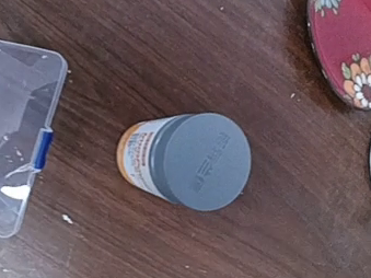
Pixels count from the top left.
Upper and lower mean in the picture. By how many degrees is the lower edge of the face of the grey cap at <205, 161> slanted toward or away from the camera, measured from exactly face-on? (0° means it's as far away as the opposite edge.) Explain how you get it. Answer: Normal (right, down, forward): x=0.40, y=0.00, z=-0.92
Result: 4 degrees away.
